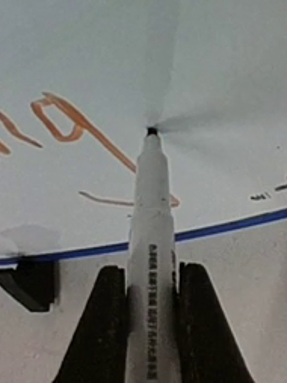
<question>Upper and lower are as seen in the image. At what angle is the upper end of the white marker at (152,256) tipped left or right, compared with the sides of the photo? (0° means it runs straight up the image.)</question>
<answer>1° right</answer>
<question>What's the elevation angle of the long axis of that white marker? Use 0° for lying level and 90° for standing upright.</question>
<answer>38°</answer>
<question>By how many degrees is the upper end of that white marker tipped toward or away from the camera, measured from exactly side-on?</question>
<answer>54° away</answer>
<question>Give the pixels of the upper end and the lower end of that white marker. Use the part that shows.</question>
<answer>(155,130) and (149,382)</answer>
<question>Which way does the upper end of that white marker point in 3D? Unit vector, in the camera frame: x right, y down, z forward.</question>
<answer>x=0.03, y=-0.55, z=0.84</answer>
